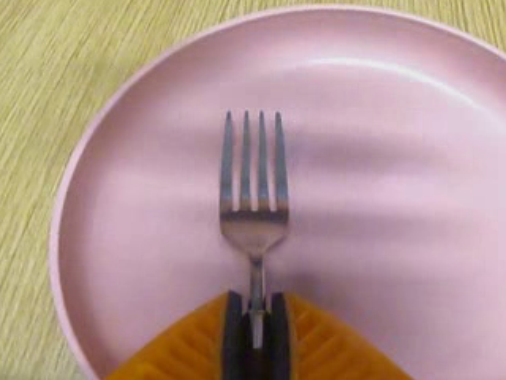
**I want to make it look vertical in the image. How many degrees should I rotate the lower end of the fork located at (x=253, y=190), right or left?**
0°.

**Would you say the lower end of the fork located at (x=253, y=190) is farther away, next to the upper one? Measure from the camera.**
No.

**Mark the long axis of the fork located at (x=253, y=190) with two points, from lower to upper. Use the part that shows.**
(x=254, y=269) and (x=253, y=111)

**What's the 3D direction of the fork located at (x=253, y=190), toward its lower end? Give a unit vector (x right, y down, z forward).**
[0.00, 0.90, -0.43]

